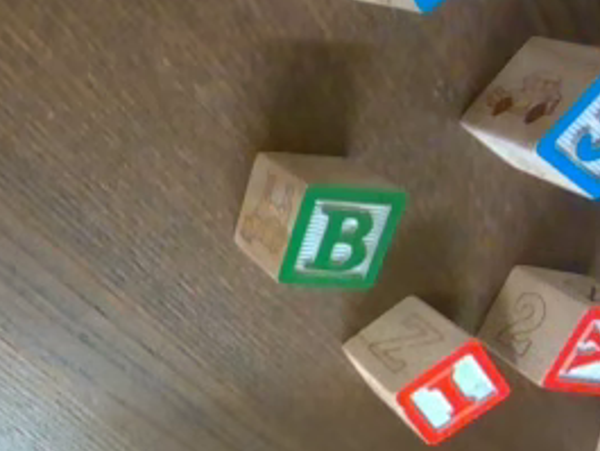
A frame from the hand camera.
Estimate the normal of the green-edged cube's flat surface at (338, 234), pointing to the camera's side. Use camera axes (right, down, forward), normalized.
x=0.44, y=0.39, z=-0.81
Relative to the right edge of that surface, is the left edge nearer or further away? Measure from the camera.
nearer
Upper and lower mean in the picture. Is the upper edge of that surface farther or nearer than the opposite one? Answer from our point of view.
nearer
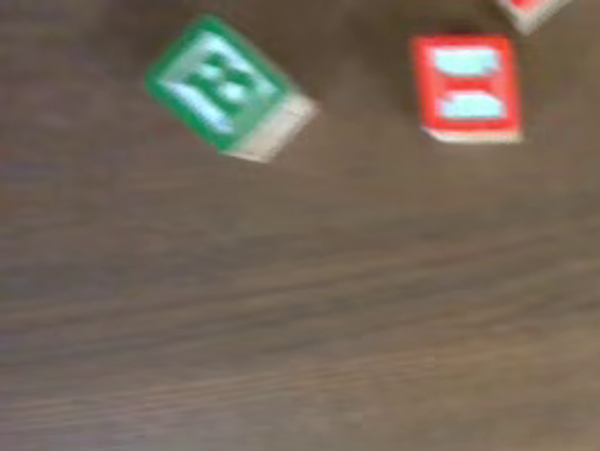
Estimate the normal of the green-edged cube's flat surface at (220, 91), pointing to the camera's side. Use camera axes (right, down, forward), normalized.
x=-0.25, y=0.02, z=-0.97
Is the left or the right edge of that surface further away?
left
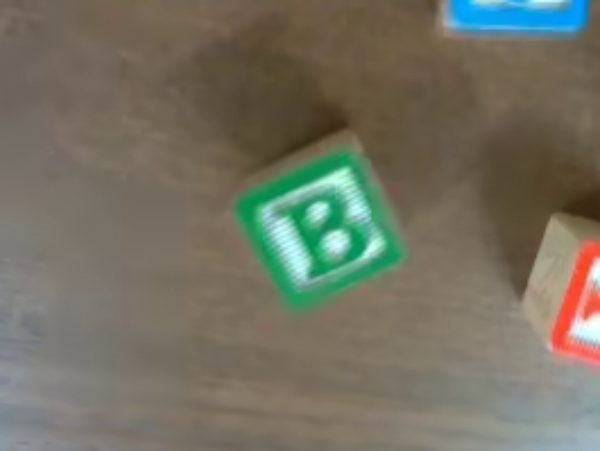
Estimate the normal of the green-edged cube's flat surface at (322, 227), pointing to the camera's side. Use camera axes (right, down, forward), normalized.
x=-0.09, y=0.24, z=-0.97
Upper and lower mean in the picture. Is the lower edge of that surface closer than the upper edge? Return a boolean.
false
